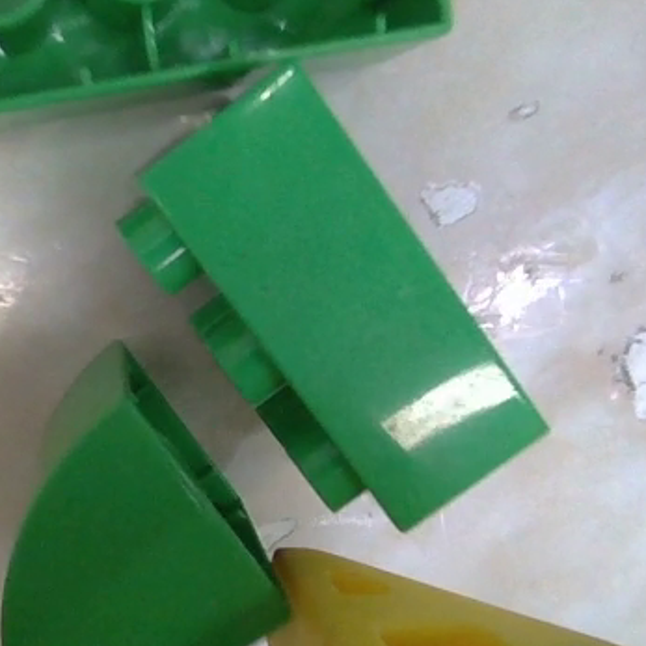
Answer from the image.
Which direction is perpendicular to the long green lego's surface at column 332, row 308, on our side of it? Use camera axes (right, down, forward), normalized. (0.29, 0.17, -0.94)
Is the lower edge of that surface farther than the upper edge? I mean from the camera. Yes
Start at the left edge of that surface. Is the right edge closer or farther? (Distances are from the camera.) Farther
